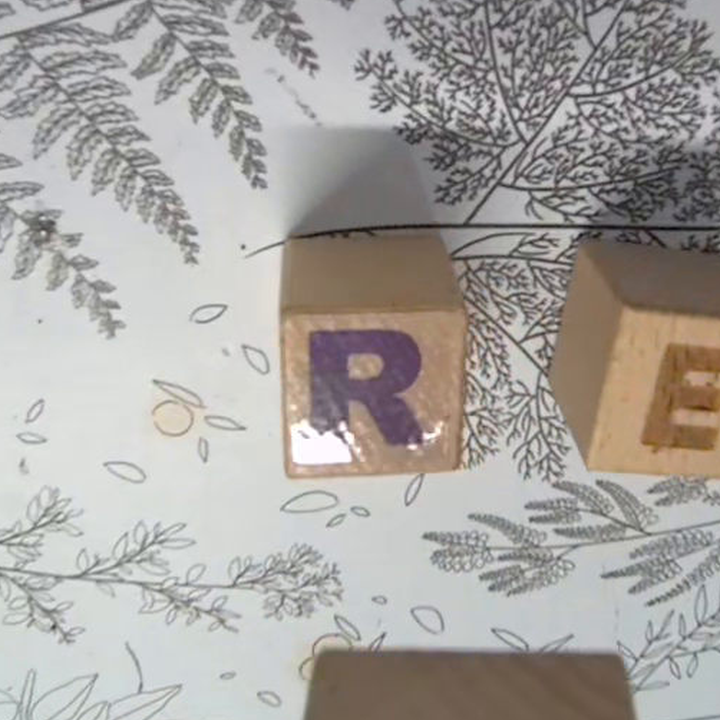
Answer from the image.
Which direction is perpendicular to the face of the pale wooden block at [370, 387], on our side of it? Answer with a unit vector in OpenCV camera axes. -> (0.05, 0.46, -0.88)
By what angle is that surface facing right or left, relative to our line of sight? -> 4 degrees right
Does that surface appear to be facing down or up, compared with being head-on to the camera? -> down
